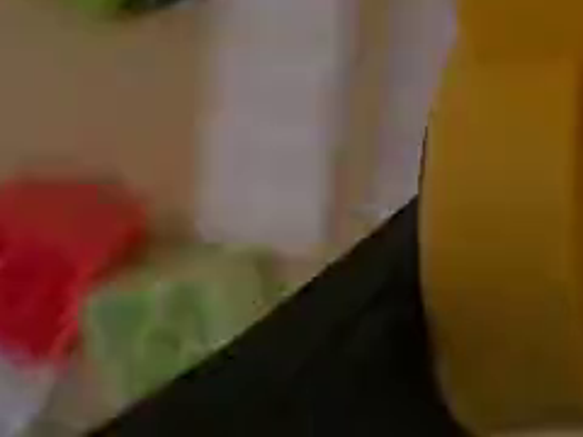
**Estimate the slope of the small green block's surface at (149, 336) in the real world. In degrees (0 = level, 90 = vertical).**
9 degrees.

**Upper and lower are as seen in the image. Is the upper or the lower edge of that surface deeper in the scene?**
Lower.

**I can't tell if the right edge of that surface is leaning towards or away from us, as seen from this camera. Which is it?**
Towards.

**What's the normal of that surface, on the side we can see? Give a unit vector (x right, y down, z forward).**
x=-0.51, y=0.47, z=-0.72

